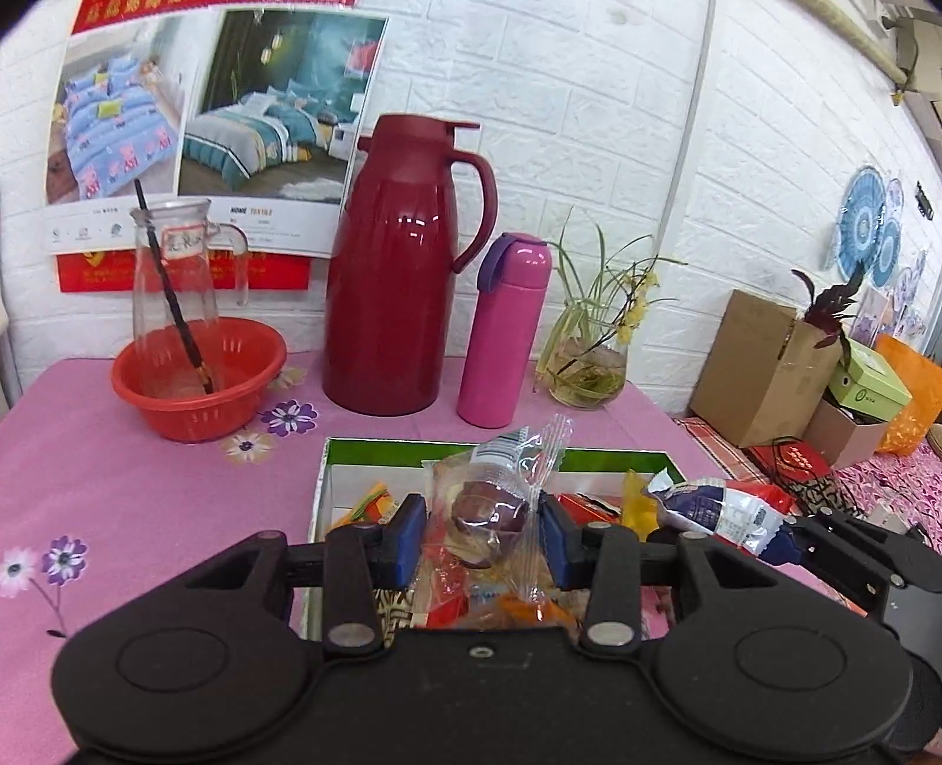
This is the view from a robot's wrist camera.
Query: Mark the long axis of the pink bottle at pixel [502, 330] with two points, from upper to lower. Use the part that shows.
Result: [519, 232] and [485, 429]
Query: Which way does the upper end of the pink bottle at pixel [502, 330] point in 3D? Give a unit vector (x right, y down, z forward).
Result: x=0.13, y=-0.86, z=-0.50
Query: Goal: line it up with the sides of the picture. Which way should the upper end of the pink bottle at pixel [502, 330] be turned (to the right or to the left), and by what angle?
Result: turn it 10° to the left
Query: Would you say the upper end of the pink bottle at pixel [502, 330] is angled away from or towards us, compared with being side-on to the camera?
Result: towards us
